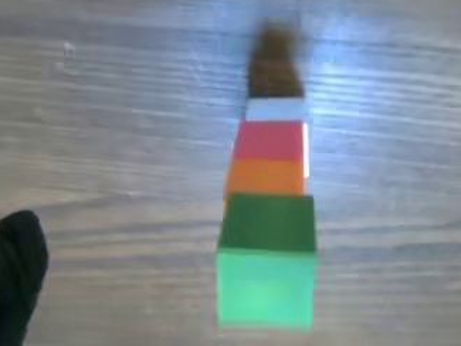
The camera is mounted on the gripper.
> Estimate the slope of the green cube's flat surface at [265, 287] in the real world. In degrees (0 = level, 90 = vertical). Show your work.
Normal (right, down, forward): (-0.17, 0.44, -0.88)
Up: (-0.11, 0.54, -0.83)
Result: 7°
